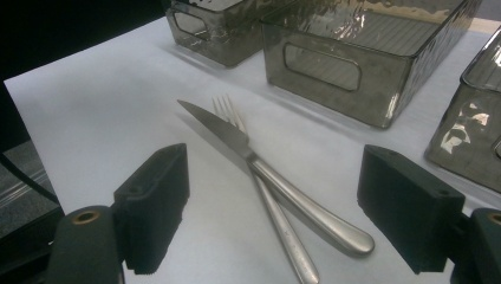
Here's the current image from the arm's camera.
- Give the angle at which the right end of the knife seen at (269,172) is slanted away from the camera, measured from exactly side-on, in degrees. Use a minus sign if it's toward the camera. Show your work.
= Ends: right (366,258); left (183,96)
Axis, left to right (right, down, forward): x=0.66, y=0.55, z=-0.52
Result: -29
